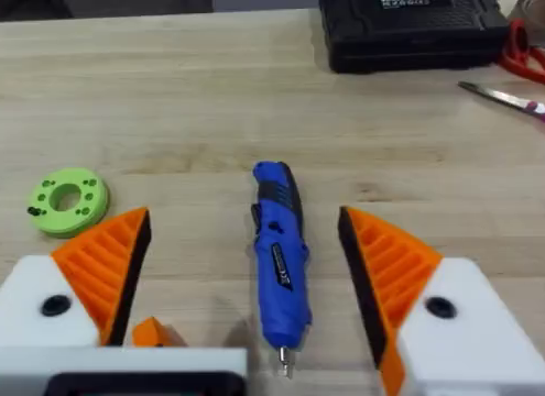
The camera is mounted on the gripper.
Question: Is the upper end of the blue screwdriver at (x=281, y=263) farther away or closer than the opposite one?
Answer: farther away

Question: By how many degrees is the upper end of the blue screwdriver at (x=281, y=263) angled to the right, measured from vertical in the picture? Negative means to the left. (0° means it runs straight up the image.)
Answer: -4

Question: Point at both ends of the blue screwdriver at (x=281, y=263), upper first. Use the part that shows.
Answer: (x=275, y=160) and (x=288, y=376)

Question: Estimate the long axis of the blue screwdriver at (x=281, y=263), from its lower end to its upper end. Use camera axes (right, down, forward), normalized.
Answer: [-0.05, -0.86, 0.51]

